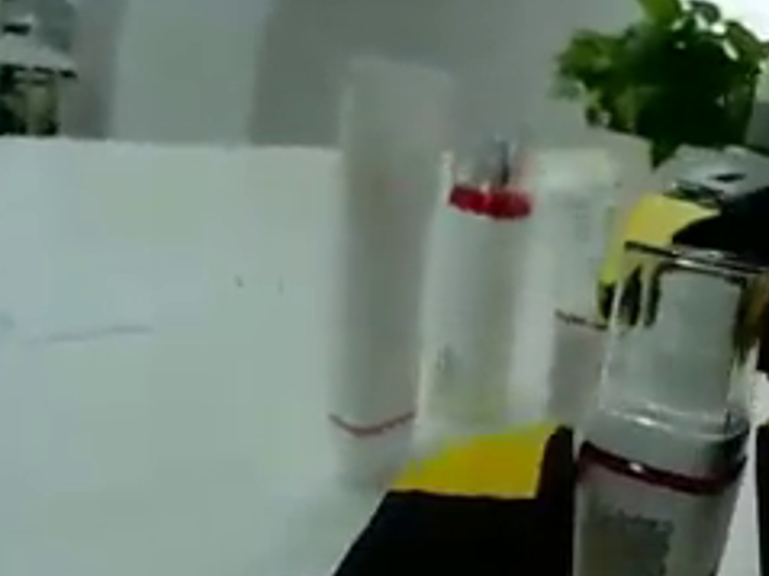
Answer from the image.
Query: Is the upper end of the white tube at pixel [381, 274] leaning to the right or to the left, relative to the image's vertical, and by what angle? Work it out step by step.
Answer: Ends: upper [411, 63]; lower [369, 485]
Result: To the right by 6 degrees.
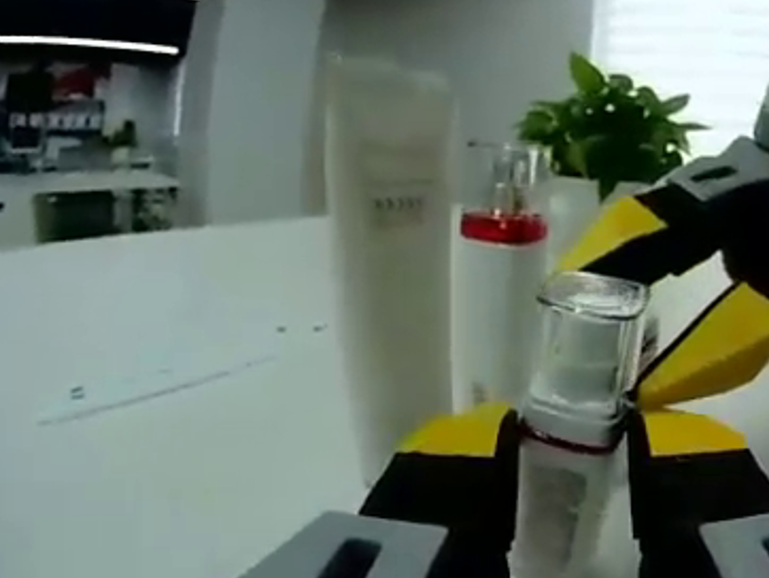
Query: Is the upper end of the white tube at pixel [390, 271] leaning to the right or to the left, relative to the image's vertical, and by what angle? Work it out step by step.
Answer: Ends: upper [398, 60]; lower [408, 481]
Result: To the left by 1 degree.
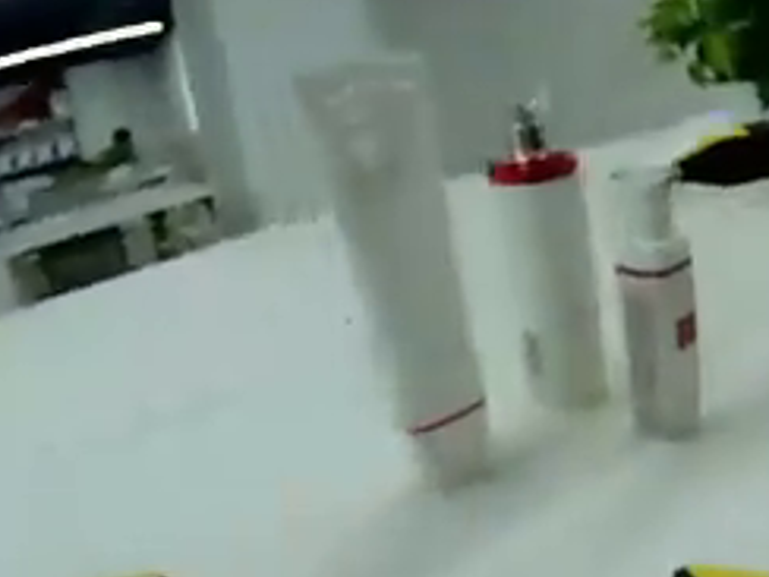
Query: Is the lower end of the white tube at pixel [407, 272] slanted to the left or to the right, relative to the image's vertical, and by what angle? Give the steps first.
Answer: Ends: lower [461, 481]; upper [354, 62]
Result: To the right by 14 degrees.
